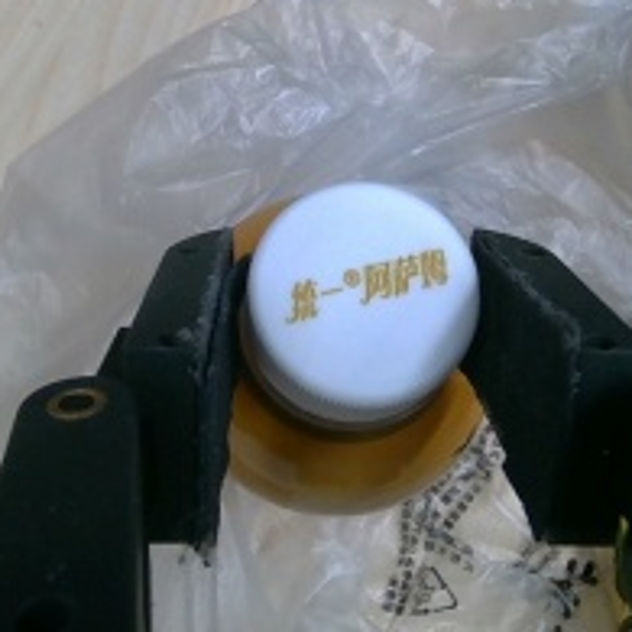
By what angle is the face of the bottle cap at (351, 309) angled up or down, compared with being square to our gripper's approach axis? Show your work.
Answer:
Normal (right, down, forward): x=0.07, y=-0.18, z=-0.98
Fingers: x=-0.03, y=-0.40, z=0.92
Result: 34° up
